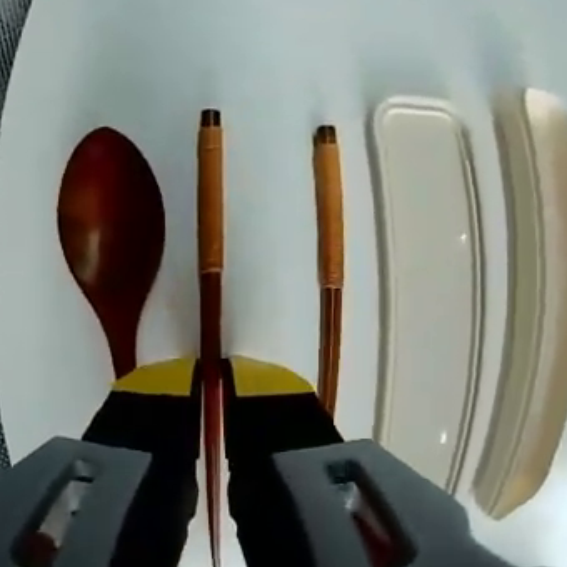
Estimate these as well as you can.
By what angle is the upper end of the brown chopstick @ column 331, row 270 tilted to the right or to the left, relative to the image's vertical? 0 degrees
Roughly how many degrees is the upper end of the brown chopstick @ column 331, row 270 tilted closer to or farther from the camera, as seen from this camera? closer by 4 degrees
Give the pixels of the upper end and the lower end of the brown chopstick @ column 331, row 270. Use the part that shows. column 323, row 125 and column 324, row 414
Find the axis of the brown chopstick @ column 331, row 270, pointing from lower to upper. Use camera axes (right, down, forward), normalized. (-0.01, -1.00, -0.09)
